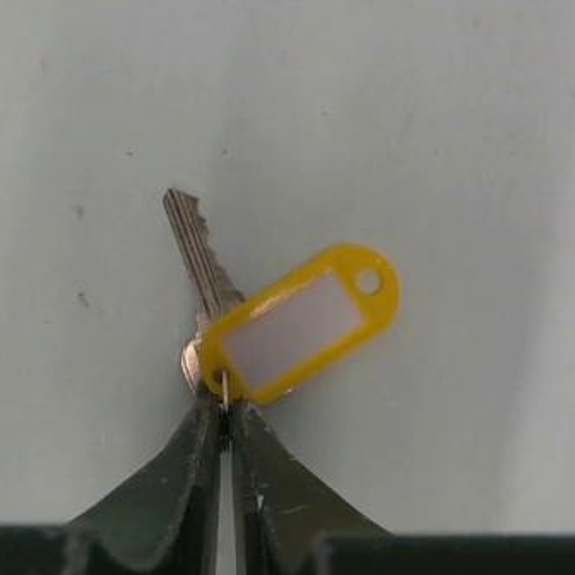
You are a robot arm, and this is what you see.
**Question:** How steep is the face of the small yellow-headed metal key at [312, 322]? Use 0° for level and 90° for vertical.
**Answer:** 1 degree

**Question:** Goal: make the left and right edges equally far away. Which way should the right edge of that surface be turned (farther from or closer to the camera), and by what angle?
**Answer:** Turn it closer to the camera by 4 degrees

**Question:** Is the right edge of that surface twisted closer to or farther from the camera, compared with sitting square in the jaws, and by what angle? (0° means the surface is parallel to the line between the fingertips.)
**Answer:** Closer by 2 degrees

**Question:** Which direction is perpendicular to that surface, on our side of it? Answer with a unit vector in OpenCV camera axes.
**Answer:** [0.04, -0.12, -0.99]

